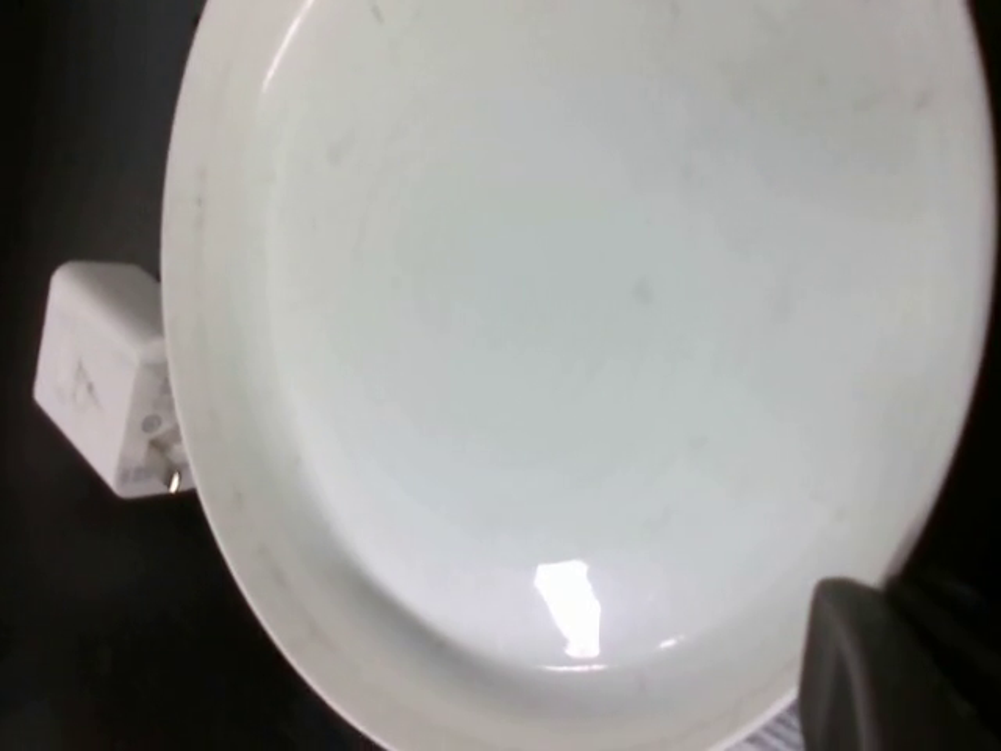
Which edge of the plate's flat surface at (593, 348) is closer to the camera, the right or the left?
The right edge.

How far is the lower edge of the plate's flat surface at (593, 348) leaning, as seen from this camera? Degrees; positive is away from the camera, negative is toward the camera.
0

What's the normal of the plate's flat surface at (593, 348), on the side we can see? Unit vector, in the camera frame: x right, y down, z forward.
[-0.66, 0.02, -0.75]

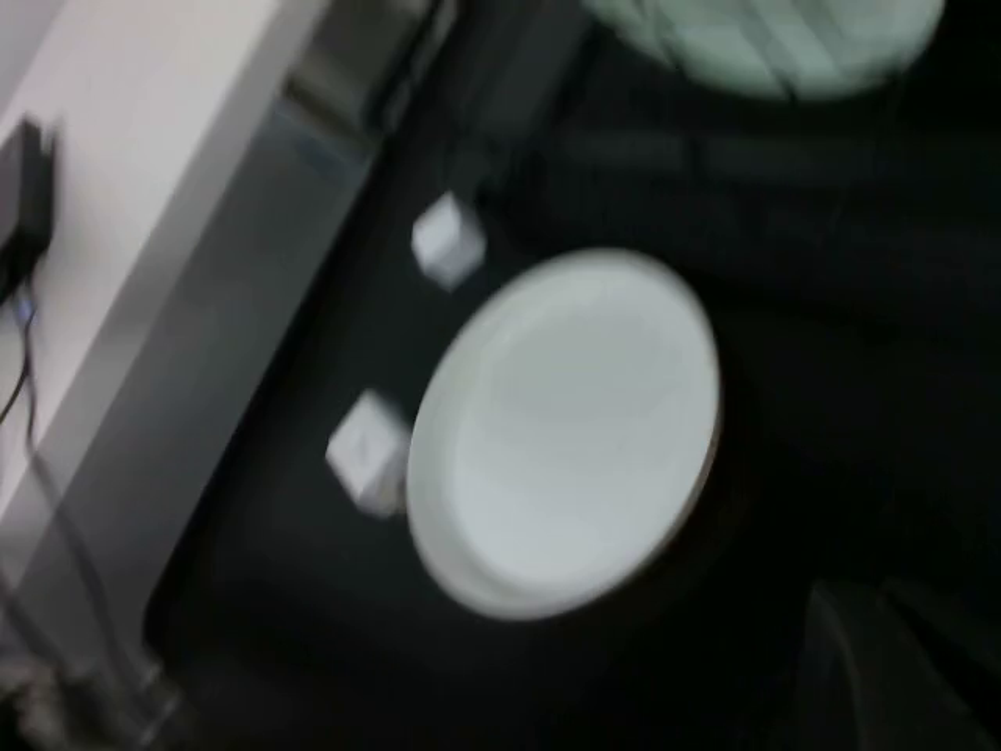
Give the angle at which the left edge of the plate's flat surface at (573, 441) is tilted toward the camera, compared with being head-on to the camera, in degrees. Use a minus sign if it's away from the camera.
-38

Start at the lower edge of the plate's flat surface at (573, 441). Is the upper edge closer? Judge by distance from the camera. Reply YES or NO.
NO

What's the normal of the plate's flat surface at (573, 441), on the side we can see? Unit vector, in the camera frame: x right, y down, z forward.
[-0.63, -0.40, -0.67]

